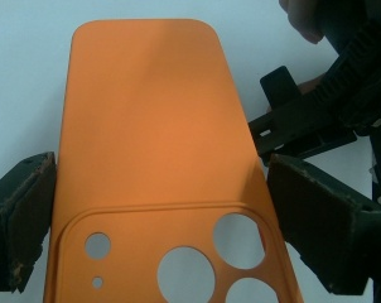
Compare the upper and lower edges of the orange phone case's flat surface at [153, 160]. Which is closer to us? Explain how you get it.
Normal (right, down, forward): (0.18, -0.52, -0.84)
Result: lower
